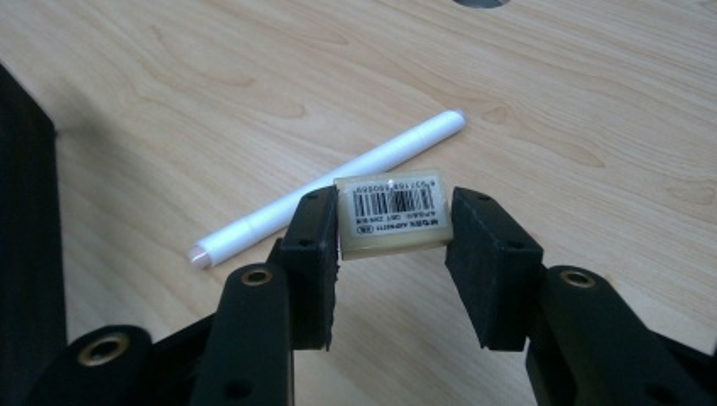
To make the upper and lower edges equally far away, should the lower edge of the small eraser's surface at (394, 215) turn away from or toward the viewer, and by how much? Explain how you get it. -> Normal (right, down, forward): x=0.05, y=-0.25, z=-0.97
Result: Turn it 13° away from the viewer.
